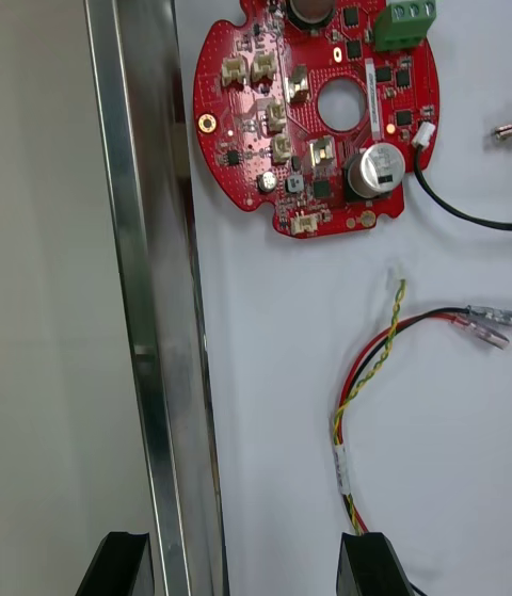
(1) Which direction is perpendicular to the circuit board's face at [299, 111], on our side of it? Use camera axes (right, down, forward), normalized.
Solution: (0.11, 0.07, -0.99)
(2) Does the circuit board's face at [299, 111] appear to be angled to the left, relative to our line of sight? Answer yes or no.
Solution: no
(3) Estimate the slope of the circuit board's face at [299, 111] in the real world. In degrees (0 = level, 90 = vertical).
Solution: 9°
